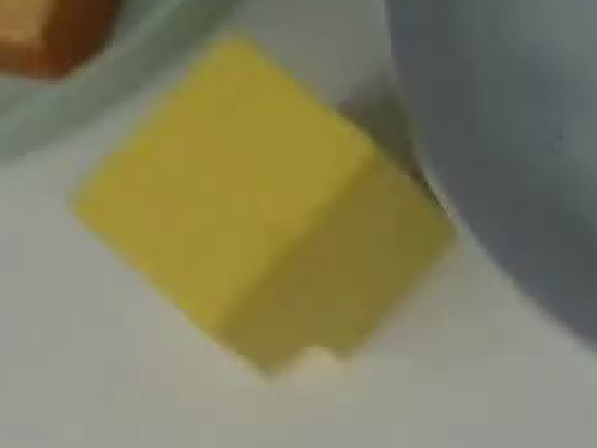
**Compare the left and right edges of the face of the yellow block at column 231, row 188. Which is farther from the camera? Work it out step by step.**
Normal (right, down, forward): (-0.40, -0.36, -0.84)
Result: Left

